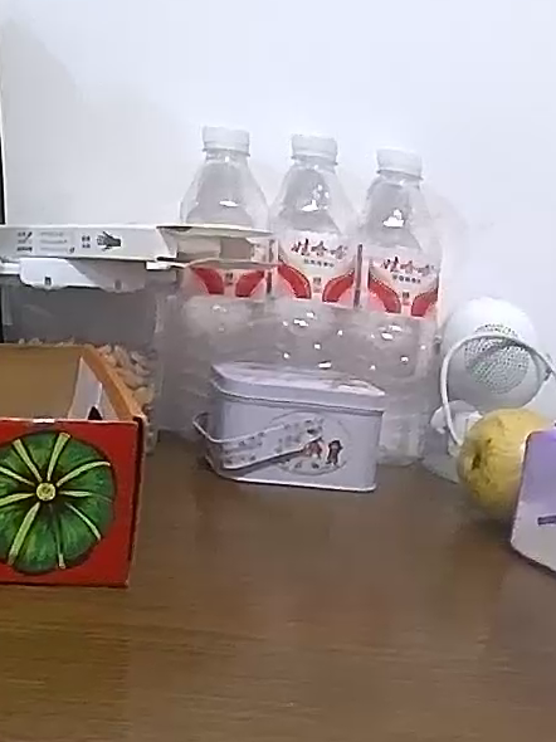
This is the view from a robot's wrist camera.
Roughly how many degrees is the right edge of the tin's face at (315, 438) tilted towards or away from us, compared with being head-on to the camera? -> 18° away from us
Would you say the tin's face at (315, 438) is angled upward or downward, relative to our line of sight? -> Downward
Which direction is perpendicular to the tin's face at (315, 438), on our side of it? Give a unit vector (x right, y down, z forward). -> [0.27, 0.11, -0.96]
